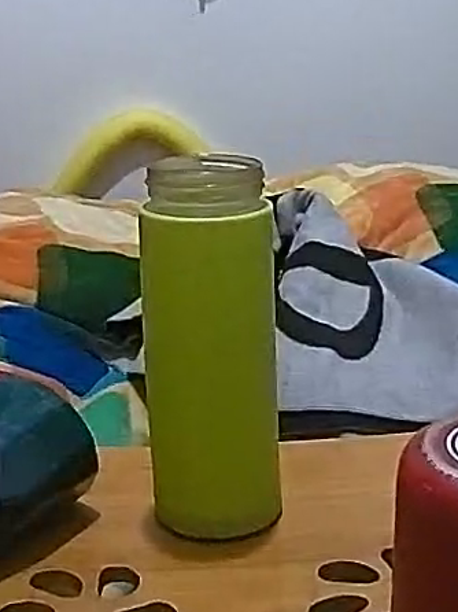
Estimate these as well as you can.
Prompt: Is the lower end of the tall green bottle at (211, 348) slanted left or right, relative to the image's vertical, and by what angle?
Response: 1° right.

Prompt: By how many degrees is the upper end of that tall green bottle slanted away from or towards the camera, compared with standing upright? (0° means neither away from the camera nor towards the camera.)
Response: 1° away from the camera.

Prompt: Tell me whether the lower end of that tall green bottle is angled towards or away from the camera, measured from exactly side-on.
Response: Away from the camera.

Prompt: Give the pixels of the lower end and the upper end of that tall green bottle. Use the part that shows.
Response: (216, 539) and (211, 155)

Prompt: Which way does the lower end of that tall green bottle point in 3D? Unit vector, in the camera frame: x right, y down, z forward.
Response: [0.00, 0.95, 0.31]

